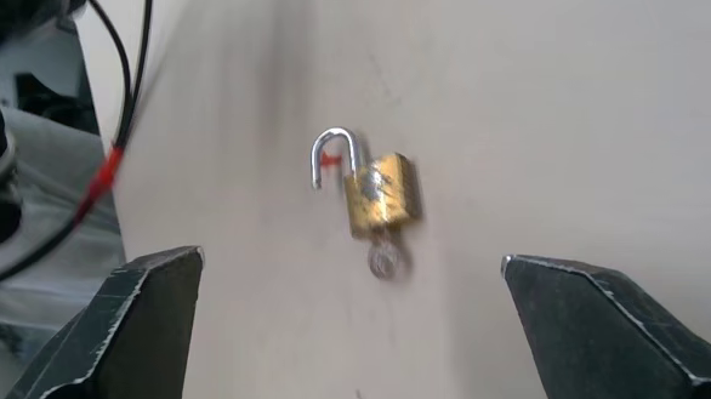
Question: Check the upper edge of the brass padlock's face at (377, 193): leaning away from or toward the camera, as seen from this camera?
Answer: away

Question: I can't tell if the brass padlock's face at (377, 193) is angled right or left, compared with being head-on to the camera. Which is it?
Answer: left

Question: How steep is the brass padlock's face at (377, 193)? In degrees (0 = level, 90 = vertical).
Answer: 3 degrees

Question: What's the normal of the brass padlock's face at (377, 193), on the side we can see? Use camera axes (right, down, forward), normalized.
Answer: [-0.63, -0.26, -0.73]

